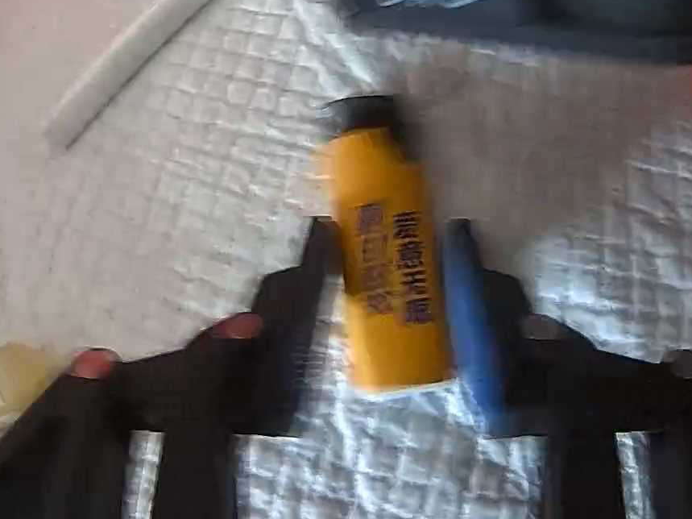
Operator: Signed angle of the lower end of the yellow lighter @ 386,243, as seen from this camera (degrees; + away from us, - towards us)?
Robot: -15
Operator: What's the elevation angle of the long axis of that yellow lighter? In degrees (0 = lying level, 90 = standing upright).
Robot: 1 deg
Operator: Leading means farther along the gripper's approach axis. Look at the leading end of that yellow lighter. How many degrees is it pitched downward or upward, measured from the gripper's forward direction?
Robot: 46 deg up
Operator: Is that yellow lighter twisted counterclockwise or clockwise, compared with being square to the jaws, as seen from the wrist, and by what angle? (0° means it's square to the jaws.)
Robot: 10 deg CCW
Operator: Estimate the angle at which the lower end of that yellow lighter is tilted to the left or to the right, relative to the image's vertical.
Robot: 8 deg right
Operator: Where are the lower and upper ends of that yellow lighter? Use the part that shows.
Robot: 406,390 and 367,94
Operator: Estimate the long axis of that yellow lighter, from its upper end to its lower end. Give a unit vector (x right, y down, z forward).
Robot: [0.10, 0.97, -0.22]
